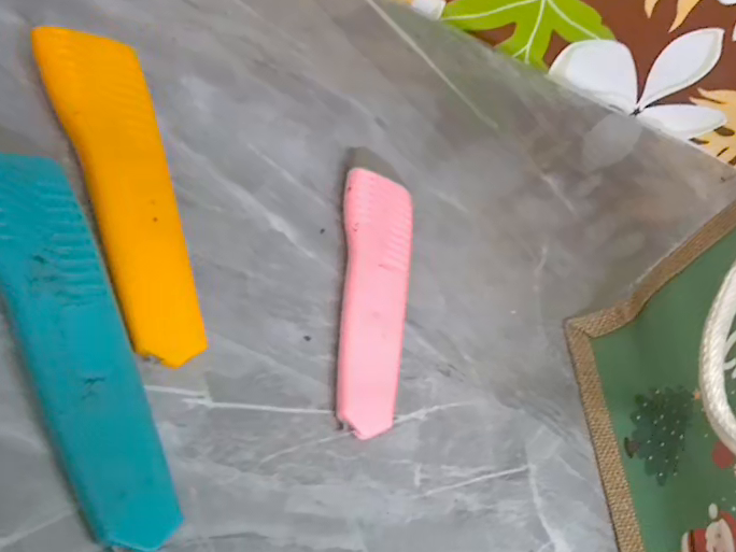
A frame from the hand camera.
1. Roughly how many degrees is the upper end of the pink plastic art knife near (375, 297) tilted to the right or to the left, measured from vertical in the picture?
4° to the right
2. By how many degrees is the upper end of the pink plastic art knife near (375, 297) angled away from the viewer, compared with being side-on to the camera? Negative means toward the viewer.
37
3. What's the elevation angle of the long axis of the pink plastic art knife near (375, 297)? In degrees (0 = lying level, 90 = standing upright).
4°
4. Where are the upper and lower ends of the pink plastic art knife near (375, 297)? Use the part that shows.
(384, 153) and (365, 438)
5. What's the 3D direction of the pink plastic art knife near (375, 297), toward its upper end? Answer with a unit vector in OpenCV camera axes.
(0.08, -0.79, 0.61)
